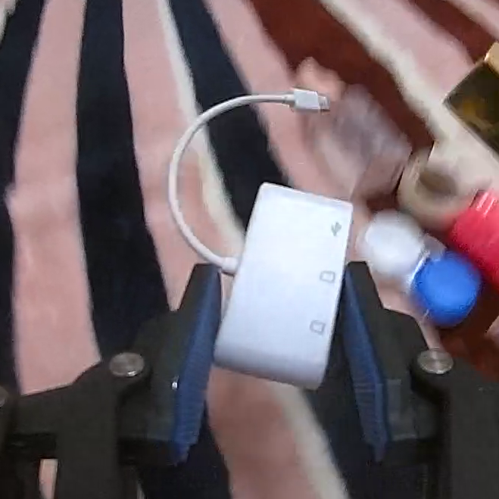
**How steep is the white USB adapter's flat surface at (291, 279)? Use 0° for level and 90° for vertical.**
7°

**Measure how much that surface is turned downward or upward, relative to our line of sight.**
25° upward

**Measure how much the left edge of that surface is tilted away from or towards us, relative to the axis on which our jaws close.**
3° towards us

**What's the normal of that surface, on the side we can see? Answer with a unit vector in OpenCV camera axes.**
x=0.01, y=-0.48, z=-0.88

